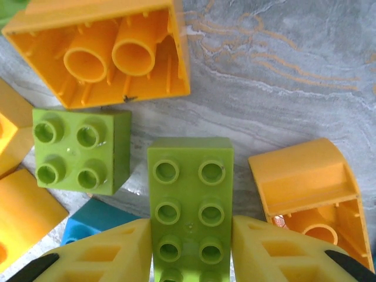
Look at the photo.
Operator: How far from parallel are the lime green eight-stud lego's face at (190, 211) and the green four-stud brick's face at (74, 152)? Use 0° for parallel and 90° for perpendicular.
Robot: 2°
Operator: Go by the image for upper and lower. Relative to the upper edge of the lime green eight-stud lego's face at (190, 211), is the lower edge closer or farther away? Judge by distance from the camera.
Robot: farther away
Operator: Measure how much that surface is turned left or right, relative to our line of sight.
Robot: 4° left
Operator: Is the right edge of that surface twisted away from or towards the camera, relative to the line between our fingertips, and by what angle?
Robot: 3° towards the camera
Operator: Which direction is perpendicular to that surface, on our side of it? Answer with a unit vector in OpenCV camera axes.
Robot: x=-0.06, y=0.19, z=-0.98
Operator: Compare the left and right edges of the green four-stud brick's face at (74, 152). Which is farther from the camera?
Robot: the left edge
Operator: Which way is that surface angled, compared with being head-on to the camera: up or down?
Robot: down
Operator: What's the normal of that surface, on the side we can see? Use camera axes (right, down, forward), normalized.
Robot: x=-0.09, y=0.22, z=-0.97
